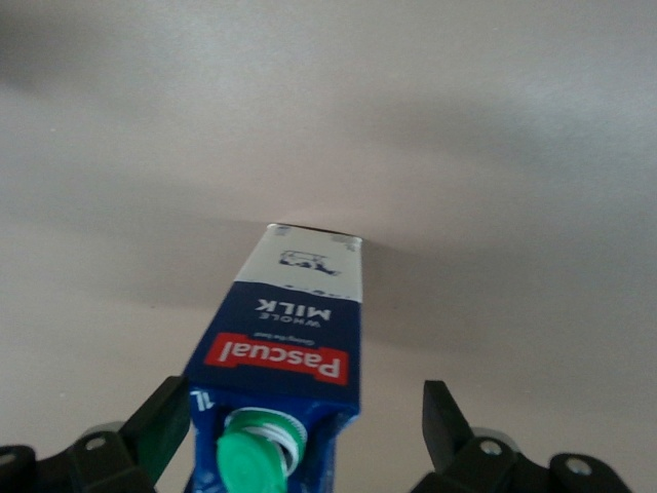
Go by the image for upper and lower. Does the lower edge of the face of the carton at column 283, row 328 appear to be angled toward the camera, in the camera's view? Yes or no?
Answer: yes
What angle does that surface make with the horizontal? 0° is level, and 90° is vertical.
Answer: 90 degrees
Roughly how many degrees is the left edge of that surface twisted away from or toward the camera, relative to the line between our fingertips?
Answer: 10 degrees toward
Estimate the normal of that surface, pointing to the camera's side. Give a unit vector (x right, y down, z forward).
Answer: x=0.15, y=-0.92, z=-0.37
